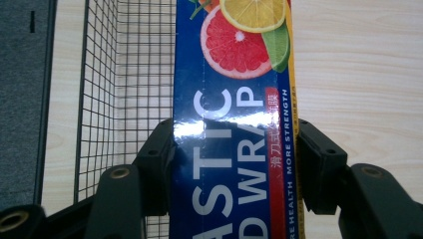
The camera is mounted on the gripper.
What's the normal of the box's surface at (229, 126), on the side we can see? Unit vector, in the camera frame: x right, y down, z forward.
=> (0.01, -0.17, -0.98)
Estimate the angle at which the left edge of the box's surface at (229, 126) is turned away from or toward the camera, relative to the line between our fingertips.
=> 0°
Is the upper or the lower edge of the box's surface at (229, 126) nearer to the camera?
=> lower
